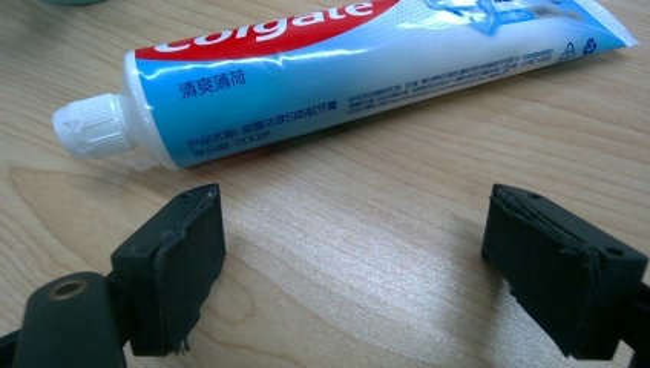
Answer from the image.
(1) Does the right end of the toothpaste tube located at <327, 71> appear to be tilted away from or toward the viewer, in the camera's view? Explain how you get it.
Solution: Ends: right <639, 7>; left <54, 129>
Axis, left to right (right, down, forward): (0.93, -0.27, 0.25)
Result: Away from the viewer
